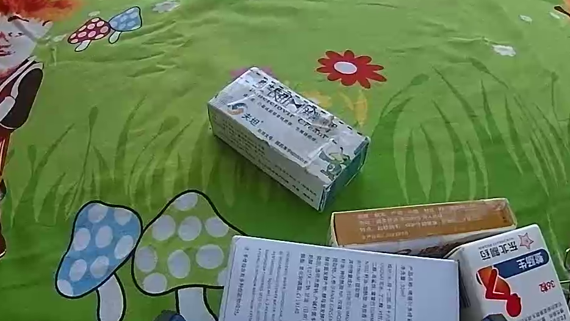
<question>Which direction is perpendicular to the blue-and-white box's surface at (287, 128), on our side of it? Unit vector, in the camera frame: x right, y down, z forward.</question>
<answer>[0.00, -0.53, -0.85]</answer>
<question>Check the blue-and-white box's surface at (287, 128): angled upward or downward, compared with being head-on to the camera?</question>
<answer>Up.</answer>
